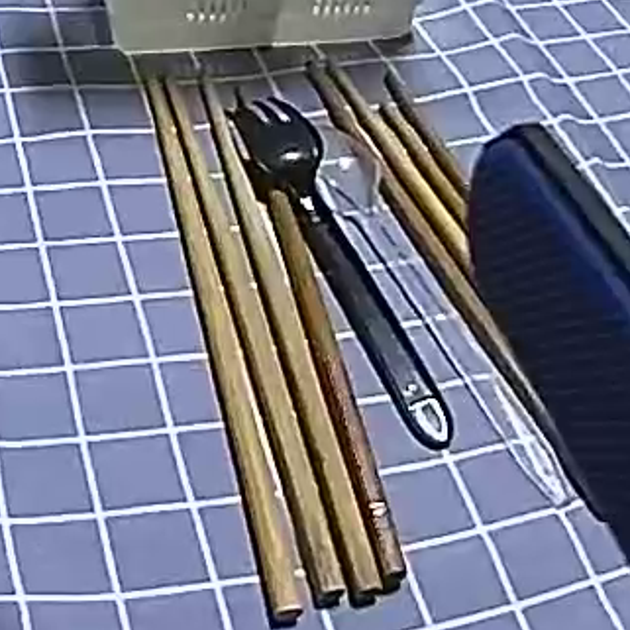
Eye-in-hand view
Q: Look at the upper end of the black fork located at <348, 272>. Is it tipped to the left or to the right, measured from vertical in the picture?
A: To the left.
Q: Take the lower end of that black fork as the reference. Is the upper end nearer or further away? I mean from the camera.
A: Further away.
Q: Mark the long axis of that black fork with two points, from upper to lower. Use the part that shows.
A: <249, 94> and <443, 449>
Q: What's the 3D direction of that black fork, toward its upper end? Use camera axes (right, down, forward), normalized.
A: (-0.40, -0.78, 0.48)
